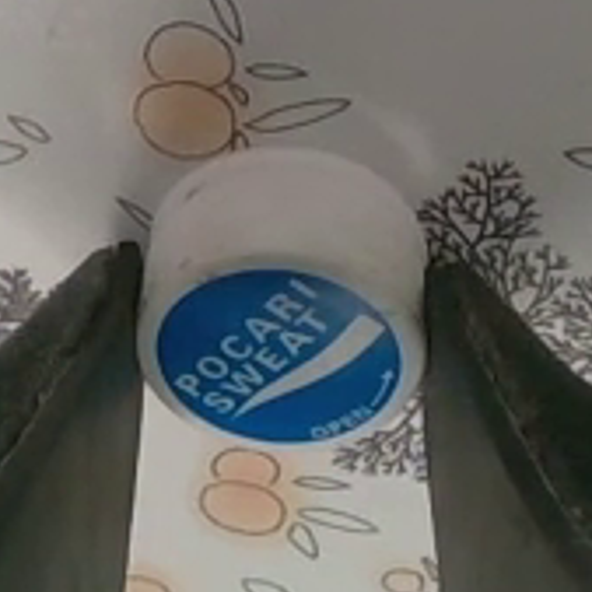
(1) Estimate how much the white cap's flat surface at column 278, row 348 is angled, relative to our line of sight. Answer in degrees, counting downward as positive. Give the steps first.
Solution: Normal (right, down, forward): [-0.02, 0.65, -0.76]
Result: 43
